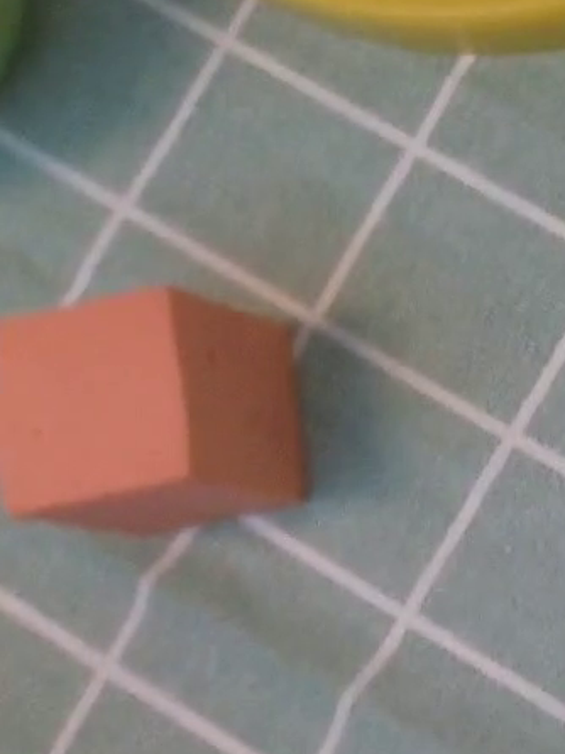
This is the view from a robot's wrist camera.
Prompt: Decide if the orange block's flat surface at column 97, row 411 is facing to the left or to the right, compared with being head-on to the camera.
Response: Left.

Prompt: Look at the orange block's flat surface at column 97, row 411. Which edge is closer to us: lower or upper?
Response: Lower.

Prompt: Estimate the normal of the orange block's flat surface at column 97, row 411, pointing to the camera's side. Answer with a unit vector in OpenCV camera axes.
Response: x=-0.56, y=-0.22, z=-0.80

